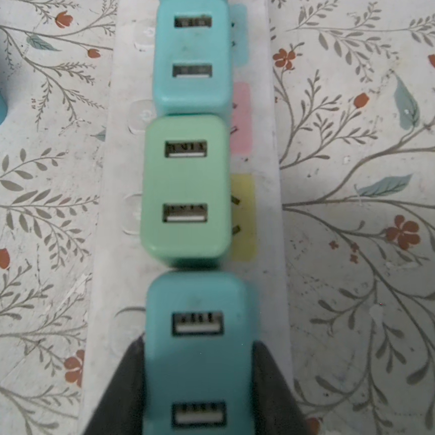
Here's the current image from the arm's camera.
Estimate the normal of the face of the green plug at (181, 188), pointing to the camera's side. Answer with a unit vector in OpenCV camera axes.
[0.00, -0.18, -0.98]

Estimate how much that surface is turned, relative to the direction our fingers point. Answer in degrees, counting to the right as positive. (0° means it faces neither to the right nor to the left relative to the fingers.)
-4

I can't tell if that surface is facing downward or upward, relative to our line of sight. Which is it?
Upward.

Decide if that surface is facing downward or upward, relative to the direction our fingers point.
Upward.

